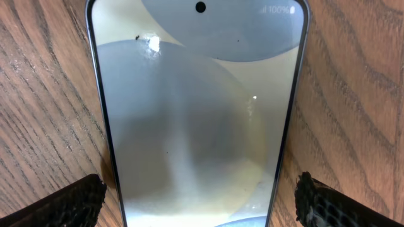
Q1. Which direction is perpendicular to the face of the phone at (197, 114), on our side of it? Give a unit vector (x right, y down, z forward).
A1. x=0.04, y=0.38, z=-0.92

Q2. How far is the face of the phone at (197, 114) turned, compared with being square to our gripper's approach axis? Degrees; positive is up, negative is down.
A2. 4

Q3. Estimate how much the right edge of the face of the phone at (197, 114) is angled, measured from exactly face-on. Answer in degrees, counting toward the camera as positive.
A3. -1

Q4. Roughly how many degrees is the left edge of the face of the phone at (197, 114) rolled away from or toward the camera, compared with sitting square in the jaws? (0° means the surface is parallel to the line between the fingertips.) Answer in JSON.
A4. {"direction": "toward", "degrees": 3}

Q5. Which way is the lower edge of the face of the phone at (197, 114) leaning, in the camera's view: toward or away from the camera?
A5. away

